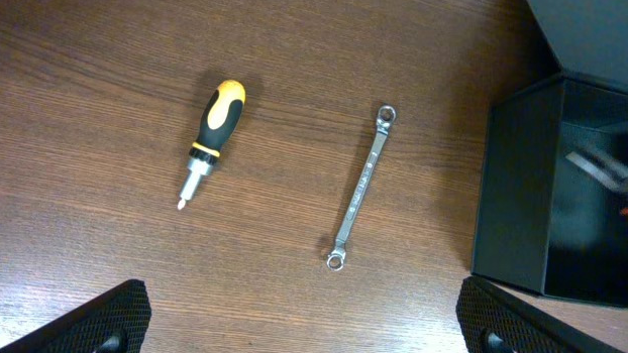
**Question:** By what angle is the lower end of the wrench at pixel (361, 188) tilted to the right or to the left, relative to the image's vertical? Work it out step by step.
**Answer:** Ends: lower (330, 269); upper (392, 106)
Result: 21 deg left

